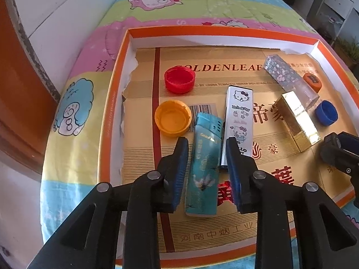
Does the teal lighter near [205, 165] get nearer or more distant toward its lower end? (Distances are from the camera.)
nearer
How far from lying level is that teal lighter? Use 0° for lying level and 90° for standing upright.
3 deg
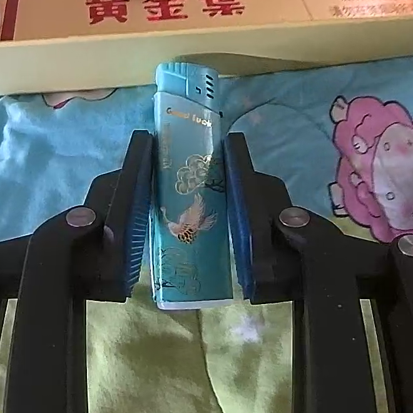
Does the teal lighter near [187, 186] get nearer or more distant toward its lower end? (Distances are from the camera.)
nearer
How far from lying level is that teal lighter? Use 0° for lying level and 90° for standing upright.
5 deg
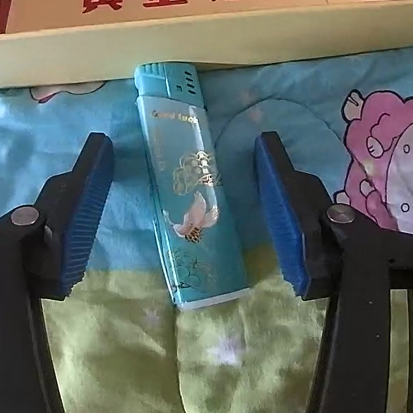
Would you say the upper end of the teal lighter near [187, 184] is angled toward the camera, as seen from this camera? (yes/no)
no
